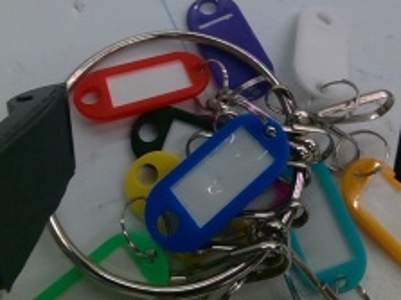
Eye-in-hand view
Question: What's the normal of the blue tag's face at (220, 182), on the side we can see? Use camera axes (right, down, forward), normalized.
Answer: x=-0.15, y=-0.24, z=-0.96

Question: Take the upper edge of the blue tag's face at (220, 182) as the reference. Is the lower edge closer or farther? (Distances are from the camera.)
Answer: Closer.

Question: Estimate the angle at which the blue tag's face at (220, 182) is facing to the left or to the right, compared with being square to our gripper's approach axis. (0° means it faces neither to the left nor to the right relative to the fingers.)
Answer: 12 degrees to the left.

